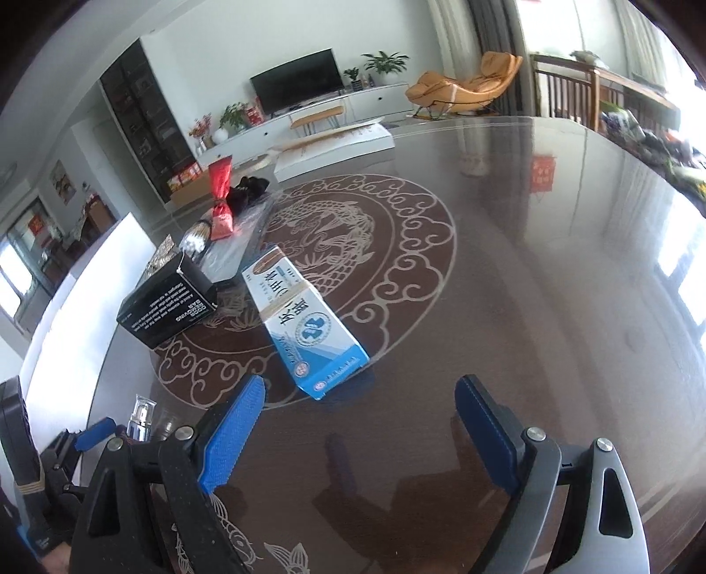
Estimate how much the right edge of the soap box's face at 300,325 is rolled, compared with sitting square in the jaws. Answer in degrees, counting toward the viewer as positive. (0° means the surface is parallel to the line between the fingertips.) 20
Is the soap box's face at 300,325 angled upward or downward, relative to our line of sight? Up.
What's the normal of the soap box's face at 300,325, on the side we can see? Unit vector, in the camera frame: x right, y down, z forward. [-0.35, -0.63, -0.69]
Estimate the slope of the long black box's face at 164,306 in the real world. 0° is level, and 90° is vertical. 88°.
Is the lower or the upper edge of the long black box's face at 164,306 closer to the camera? Upper.
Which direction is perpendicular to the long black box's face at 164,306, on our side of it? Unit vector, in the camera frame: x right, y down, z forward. [0.32, 0.60, -0.74]
